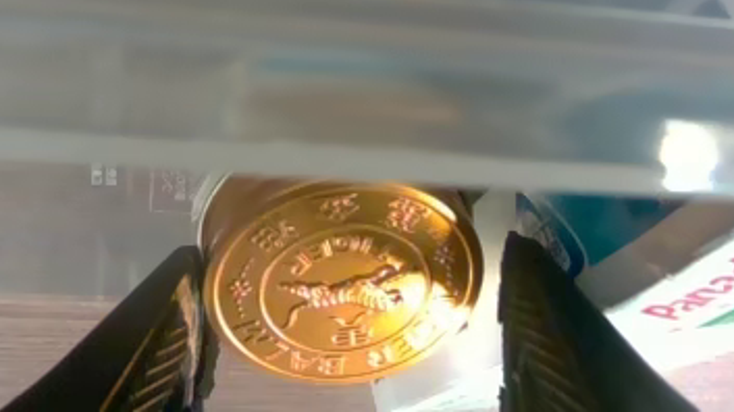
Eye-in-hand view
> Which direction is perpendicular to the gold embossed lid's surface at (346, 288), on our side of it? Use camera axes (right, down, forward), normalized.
[0.09, 0.47, -0.88]
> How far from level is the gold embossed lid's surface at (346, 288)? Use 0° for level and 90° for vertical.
12°
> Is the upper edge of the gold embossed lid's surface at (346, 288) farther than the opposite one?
Nope
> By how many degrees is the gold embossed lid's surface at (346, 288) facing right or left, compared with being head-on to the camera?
4° right
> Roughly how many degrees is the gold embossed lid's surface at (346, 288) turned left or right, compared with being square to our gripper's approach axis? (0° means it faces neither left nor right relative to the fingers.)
2° right
